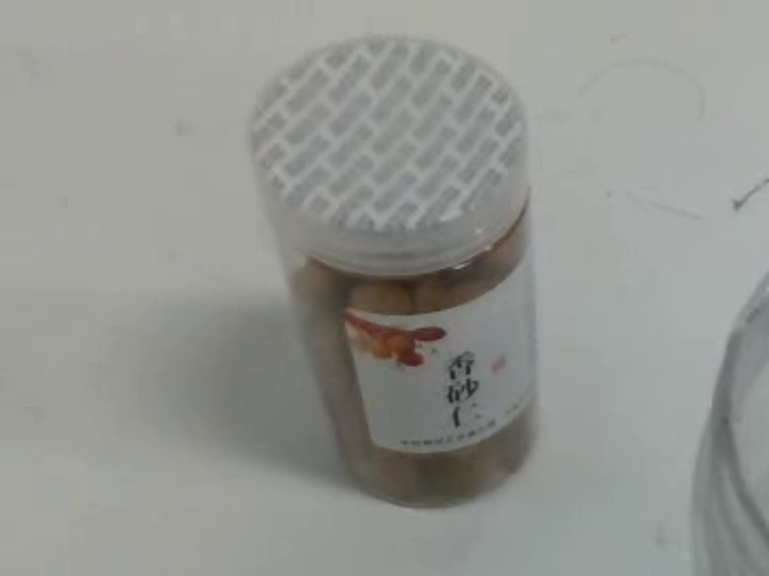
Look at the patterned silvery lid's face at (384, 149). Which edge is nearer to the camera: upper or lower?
the lower edge
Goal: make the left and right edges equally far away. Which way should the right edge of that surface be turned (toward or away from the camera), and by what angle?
turn it away from the camera by 8 degrees
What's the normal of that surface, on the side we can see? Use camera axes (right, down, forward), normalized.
[-0.11, -0.63, -0.77]
